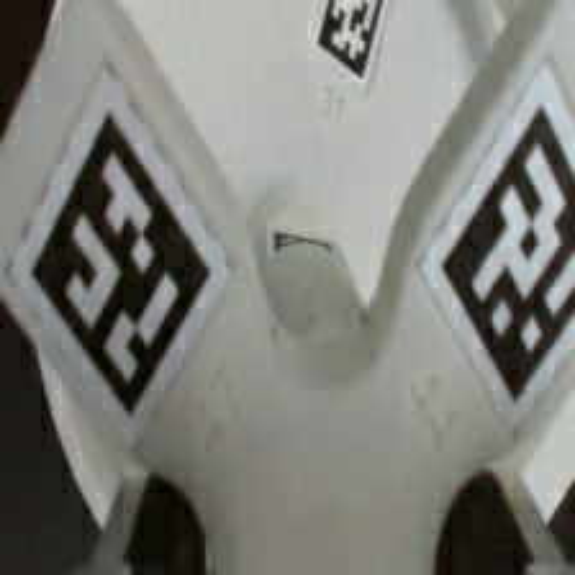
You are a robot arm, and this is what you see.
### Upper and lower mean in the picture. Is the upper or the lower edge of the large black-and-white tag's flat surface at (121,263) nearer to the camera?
Upper

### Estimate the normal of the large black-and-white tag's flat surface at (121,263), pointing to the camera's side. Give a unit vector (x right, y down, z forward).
(0.03, 0.36, -0.93)

